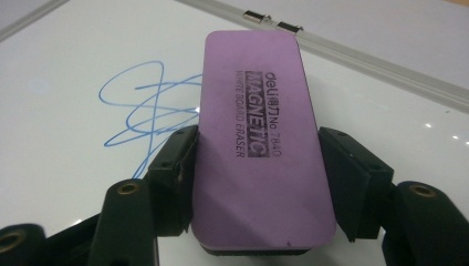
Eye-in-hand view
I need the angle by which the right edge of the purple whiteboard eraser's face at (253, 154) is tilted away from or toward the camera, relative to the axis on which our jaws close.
Toward by 2 degrees
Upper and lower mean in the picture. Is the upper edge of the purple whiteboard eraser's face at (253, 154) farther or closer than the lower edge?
Farther
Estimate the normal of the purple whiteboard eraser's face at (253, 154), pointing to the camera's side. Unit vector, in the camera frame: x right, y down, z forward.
x=-0.02, y=-0.48, z=-0.88
